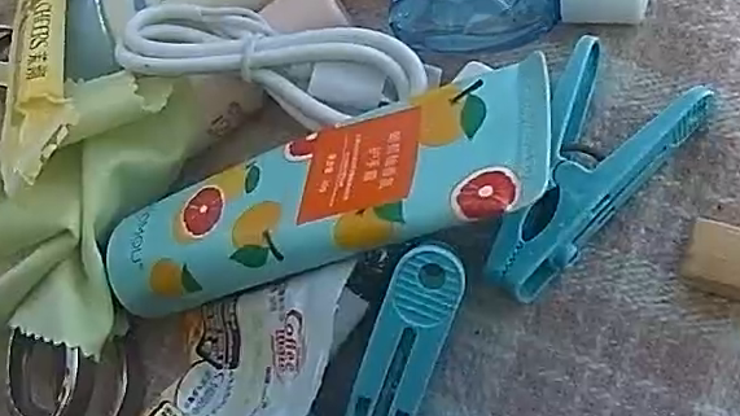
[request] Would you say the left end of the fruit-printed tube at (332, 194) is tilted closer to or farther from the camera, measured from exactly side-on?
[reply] Farther
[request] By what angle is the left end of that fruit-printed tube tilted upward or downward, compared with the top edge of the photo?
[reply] Down by 21°
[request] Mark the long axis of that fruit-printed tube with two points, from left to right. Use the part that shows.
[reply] (111, 286) and (561, 117)
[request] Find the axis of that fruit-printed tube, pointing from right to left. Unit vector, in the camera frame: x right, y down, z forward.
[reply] [-0.89, 0.30, 0.34]
